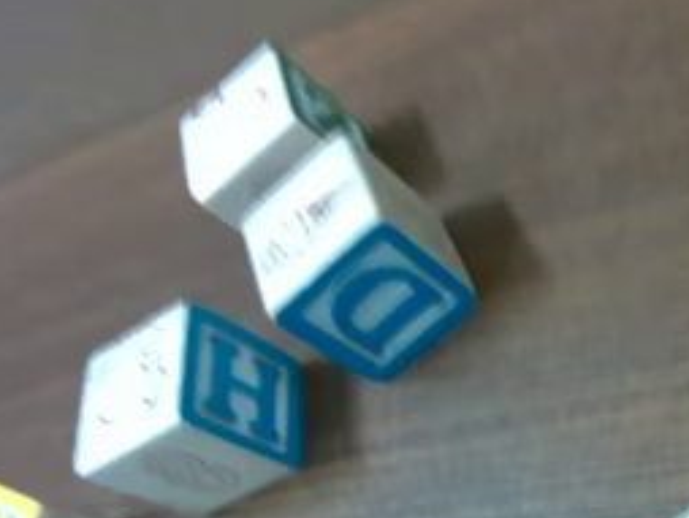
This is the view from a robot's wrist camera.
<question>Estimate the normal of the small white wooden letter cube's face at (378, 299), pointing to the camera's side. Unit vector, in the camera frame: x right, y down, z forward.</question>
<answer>[0.16, 0.55, -0.82]</answer>
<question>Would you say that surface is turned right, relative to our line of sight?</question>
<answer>Yes</answer>
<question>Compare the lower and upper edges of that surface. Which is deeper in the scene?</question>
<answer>The lower edge</answer>
